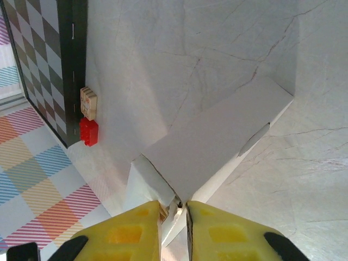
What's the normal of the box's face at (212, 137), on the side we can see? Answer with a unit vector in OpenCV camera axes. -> [0.24, -0.64, -0.73]
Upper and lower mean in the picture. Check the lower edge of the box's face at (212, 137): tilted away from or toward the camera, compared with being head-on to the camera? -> Toward.
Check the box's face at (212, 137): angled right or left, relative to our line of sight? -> Right.
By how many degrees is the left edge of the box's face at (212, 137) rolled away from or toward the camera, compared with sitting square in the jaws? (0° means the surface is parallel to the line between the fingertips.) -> 14° toward.
